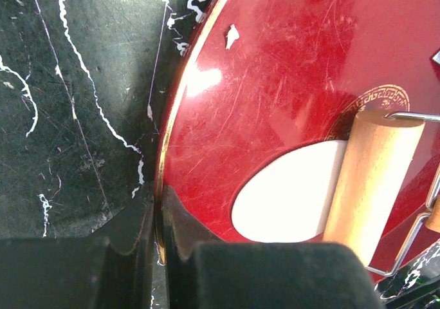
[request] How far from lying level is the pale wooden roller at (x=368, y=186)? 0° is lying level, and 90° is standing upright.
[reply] 3°.
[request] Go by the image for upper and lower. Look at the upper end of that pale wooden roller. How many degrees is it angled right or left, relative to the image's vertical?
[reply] Right by 18°.
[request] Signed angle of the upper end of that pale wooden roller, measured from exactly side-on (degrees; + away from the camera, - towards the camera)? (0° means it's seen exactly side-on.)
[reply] -31
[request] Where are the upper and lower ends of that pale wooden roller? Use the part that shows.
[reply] (x=392, y=111) and (x=345, y=257)
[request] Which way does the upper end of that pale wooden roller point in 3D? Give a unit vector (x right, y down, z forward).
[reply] x=0.01, y=-0.88, z=-0.47
